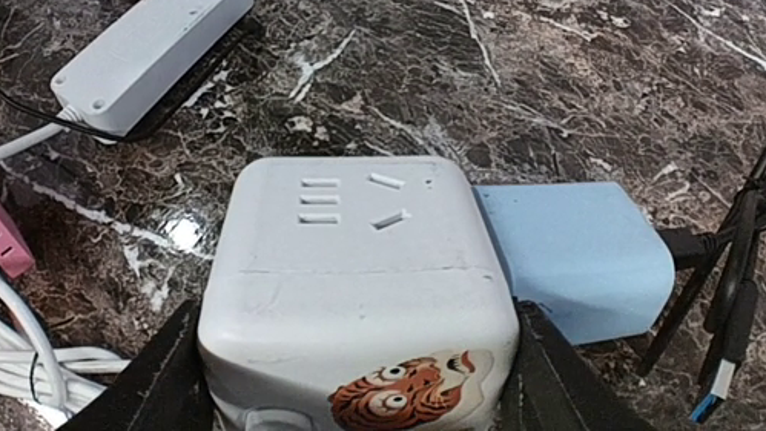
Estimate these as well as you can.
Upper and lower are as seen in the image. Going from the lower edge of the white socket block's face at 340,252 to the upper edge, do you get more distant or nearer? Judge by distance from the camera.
More distant
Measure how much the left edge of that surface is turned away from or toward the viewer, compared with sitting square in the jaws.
Toward by 1 degree
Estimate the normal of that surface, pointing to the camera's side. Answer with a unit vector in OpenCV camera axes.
x=0.03, y=-0.78, z=-0.63
